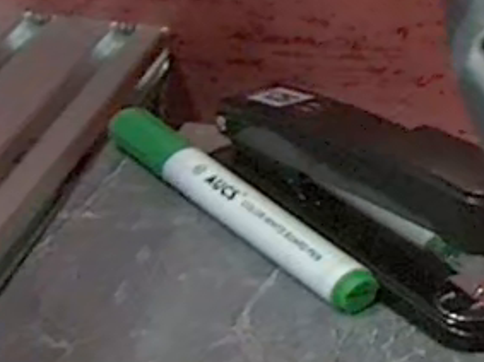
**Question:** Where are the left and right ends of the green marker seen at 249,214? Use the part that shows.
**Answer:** 114,117 and 372,302

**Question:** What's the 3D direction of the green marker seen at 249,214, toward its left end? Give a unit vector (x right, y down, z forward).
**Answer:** x=-0.54, y=-0.47, z=0.69

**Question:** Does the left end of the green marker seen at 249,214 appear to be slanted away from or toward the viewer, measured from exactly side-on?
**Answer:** Away from the viewer

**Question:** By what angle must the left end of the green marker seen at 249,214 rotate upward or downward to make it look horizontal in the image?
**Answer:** Turn it downward by 36 deg

